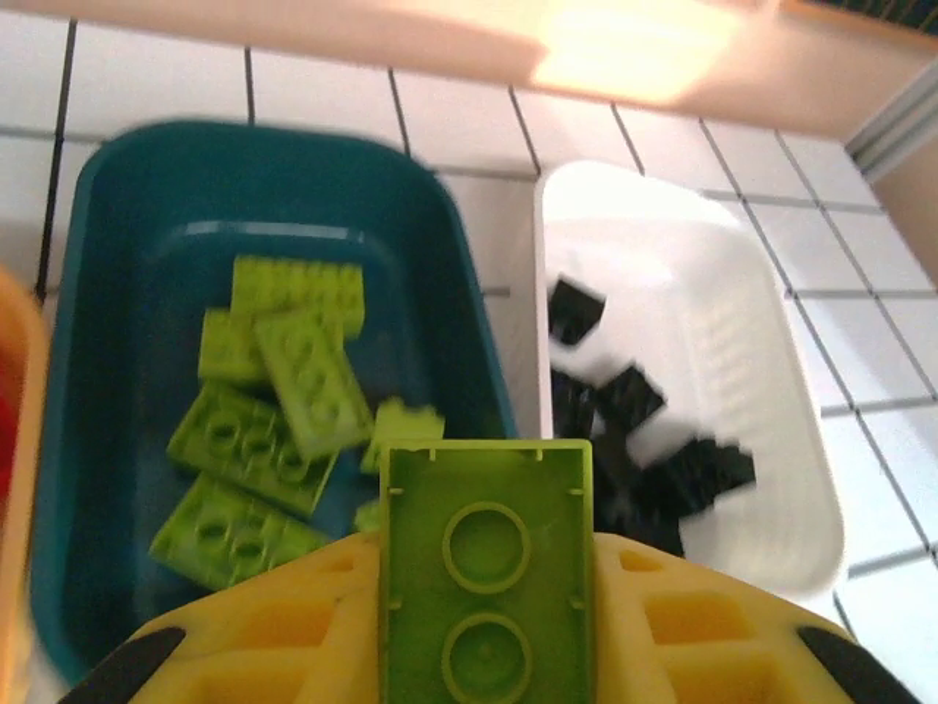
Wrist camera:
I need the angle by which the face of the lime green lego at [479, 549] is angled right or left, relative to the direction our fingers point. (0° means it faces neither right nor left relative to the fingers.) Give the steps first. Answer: Normal (right, down, forward): (0.01, -0.24, -0.97)
Fingers: (0.00, -0.44, 0.90)
Result: 1 degree right
